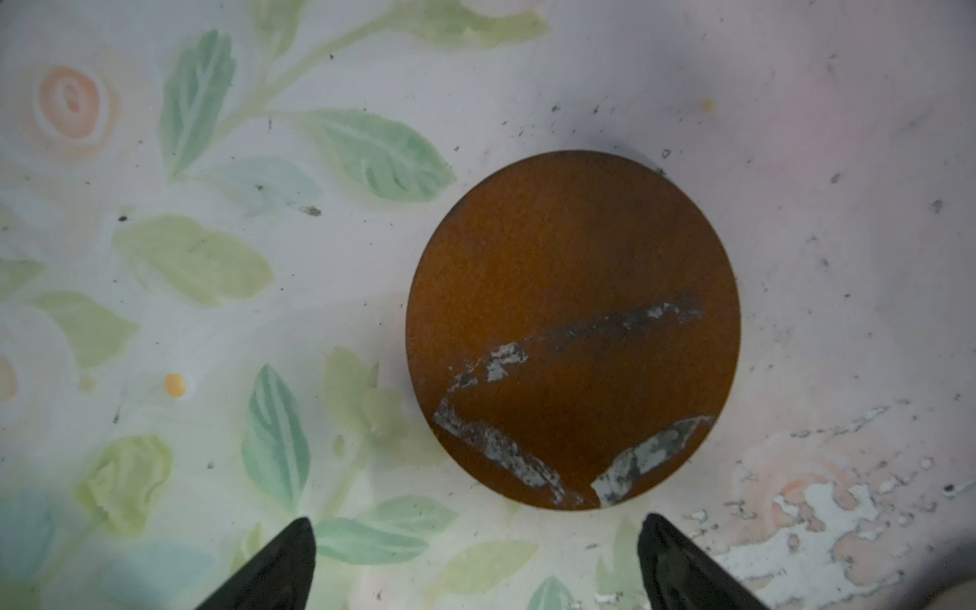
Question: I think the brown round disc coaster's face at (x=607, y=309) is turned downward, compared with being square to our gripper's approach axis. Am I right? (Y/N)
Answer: N

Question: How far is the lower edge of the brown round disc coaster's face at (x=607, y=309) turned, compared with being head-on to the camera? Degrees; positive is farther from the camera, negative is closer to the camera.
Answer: -1

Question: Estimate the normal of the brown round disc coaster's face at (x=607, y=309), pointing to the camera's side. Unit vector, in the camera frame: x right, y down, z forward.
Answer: (0.06, -0.02, -1.00)

